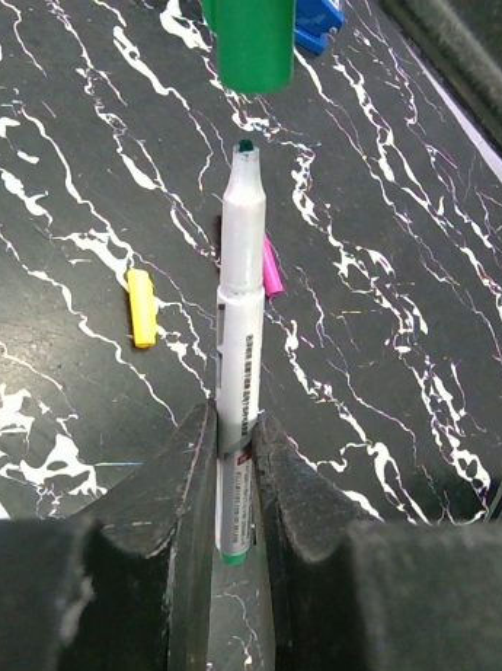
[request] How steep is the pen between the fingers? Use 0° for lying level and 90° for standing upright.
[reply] 43 degrees
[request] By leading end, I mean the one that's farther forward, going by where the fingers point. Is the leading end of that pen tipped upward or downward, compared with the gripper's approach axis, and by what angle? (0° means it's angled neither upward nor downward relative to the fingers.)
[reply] 73 degrees up
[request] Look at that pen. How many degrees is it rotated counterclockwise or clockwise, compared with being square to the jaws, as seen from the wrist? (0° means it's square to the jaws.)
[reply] 2 degrees CW
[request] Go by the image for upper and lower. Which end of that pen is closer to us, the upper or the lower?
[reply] upper
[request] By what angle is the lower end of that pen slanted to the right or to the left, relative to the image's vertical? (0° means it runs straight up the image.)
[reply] 2 degrees left
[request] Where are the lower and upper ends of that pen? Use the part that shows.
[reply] (233, 564) and (247, 140)
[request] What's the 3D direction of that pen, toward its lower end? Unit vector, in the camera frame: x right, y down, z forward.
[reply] (-0.04, 0.85, 0.52)
